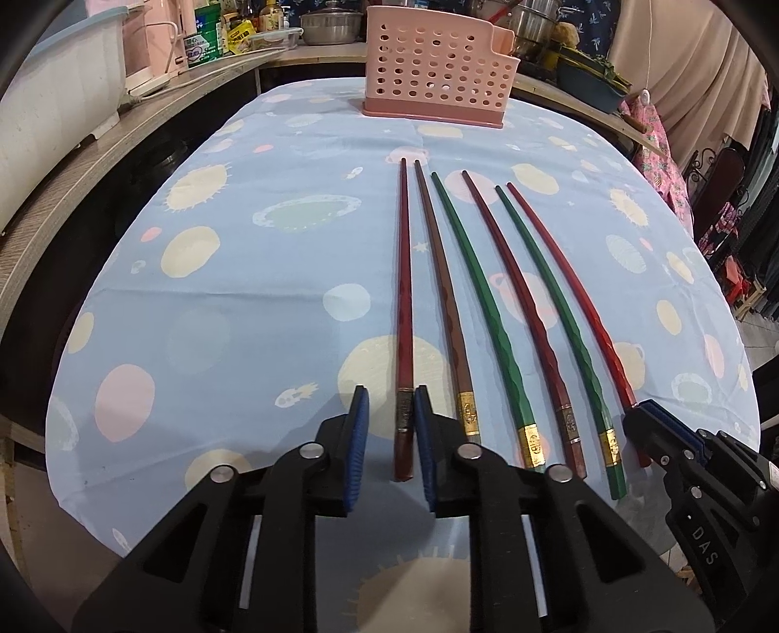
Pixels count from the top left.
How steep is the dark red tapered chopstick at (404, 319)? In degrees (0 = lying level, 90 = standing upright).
0°.

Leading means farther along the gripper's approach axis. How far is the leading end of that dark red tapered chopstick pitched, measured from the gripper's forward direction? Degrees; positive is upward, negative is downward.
42

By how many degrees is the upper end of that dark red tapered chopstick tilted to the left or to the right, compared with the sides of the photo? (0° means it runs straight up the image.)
0°.

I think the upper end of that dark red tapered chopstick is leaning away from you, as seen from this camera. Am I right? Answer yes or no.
Yes.

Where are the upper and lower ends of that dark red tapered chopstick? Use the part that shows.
(403, 158) and (403, 480)

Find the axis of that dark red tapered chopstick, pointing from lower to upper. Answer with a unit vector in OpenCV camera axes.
[0.02, -0.85, 0.53]

